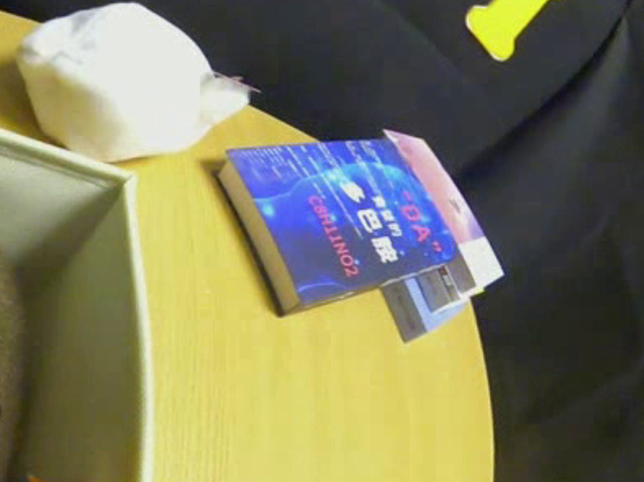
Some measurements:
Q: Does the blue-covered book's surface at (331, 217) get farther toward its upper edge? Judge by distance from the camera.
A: Yes
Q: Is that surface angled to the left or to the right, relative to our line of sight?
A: To the right
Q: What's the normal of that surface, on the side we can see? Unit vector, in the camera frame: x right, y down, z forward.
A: (0.54, -0.49, -0.68)
